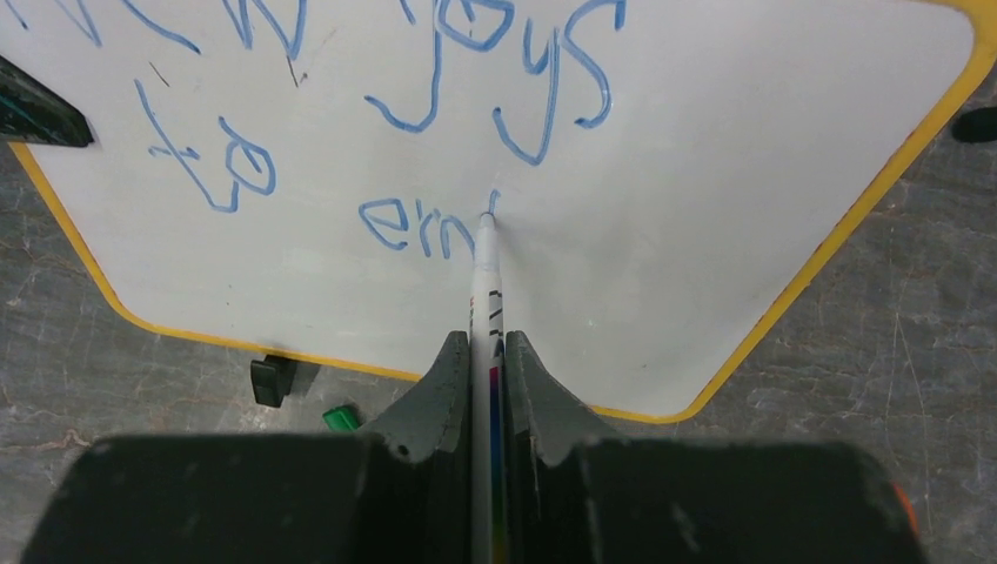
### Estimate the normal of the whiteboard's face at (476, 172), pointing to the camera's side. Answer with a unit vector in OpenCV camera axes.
x=-0.11, y=0.71, z=-0.70

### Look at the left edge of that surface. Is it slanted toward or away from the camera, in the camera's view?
away from the camera

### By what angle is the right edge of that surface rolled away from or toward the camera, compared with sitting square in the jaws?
7 degrees toward the camera

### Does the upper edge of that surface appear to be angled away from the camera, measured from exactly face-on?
no

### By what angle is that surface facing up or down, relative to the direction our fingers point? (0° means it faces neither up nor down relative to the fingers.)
5 degrees up

